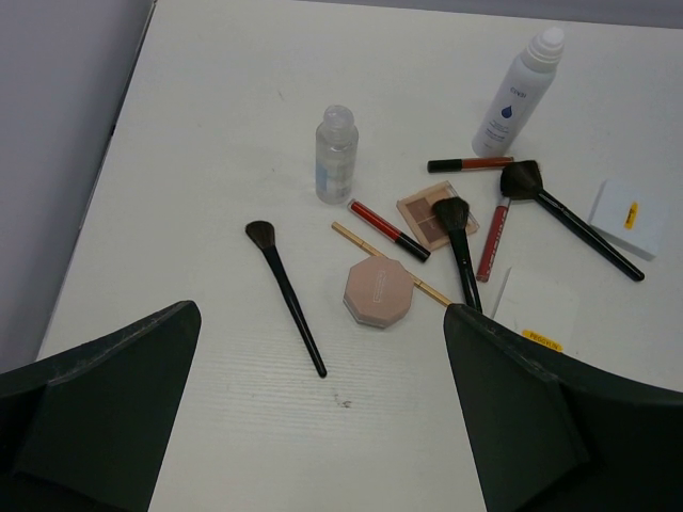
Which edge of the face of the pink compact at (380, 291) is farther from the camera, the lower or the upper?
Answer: The upper edge.
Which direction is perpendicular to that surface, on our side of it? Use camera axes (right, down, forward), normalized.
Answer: x=0.04, y=-0.39, z=-0.92
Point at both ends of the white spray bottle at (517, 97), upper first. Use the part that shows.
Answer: (557, 27) and (482, 157)
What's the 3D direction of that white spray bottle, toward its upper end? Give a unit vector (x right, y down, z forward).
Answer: x=0.09, y=-0.45, z=-0.89
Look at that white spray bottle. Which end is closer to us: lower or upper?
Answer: The upper end.
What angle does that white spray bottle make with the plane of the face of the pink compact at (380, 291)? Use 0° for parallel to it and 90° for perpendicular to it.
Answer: 85°.
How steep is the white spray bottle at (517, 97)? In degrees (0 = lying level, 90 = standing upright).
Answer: 87°.
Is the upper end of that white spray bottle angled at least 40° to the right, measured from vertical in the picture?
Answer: No.
